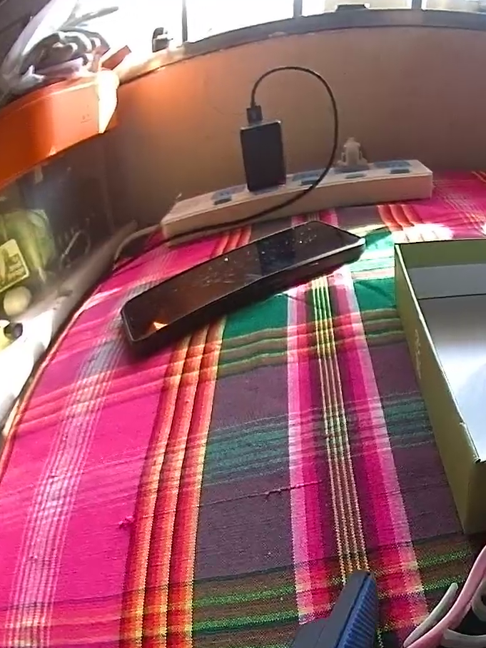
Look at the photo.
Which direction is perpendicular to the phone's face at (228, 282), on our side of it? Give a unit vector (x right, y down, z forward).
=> [-0.26, -0.83, -0.49]
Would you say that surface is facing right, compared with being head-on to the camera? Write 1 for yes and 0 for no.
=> 0
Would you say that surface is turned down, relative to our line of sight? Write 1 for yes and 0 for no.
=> 0
